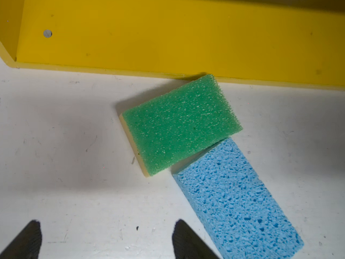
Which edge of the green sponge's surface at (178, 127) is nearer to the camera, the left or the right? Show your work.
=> Normal (right, down, forward): [0.42, -0.19, -0.89]
Result: left
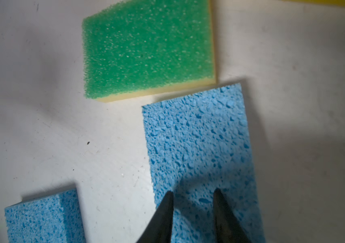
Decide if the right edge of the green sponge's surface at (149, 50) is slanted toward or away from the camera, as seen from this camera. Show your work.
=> Normal (right, down, forward): [-0.46, 0.03, -0.89]
Result: toward
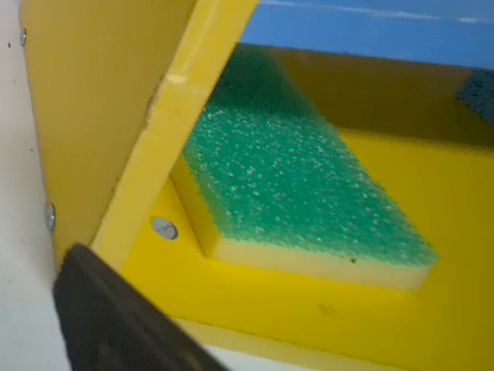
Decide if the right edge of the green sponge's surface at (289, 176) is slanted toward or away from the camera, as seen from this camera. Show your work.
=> Normal (right, down, forward): [0.41, -0.64, -0.65]
Result: away
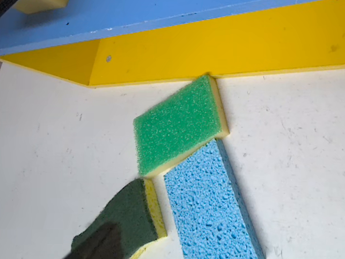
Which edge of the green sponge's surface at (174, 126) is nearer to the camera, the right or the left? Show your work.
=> Normal (right, down, forward): [-0.66, -0.17, -0.73]
Result: right
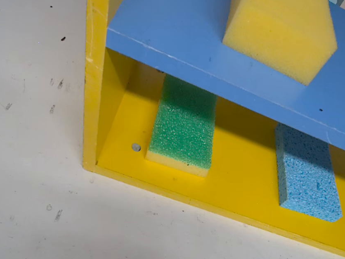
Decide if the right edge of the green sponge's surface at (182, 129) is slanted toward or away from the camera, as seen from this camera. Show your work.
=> Normal (right, down, forward): [0.29, -0.64, -0.71]
Result: away
